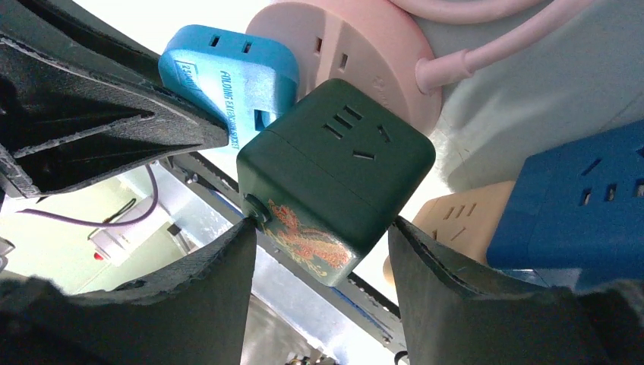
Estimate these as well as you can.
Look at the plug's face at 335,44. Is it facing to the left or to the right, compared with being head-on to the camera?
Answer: To the left.
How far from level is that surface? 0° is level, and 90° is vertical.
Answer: 11 degrees.
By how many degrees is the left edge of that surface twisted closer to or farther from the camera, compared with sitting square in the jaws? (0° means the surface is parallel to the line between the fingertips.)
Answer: Farther from the camera by 37 degrees.
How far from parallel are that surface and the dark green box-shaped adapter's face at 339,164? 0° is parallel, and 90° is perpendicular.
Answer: 76 degrees.
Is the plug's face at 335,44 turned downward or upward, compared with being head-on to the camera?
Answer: Downward.
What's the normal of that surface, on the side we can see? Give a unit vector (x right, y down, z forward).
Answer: [-0.60, 0.50, -0.62]
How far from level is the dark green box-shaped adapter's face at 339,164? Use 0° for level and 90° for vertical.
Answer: 86 degrees.
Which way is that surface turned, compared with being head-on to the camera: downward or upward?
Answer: Upward.
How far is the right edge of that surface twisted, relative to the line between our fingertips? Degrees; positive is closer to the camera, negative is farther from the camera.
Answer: -9
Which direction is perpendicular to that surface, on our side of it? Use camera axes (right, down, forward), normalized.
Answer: [0.13, -0.44, -0.89]
